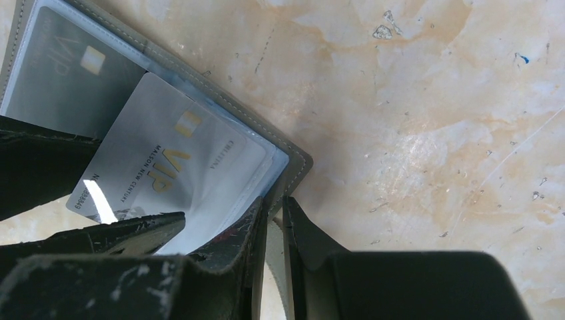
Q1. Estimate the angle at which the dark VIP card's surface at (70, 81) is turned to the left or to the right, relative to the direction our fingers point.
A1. 2° to the left

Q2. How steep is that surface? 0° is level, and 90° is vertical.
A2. 10°

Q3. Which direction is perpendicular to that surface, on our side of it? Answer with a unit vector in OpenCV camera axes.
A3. x=-0.02, y=0.29, z=-0.96

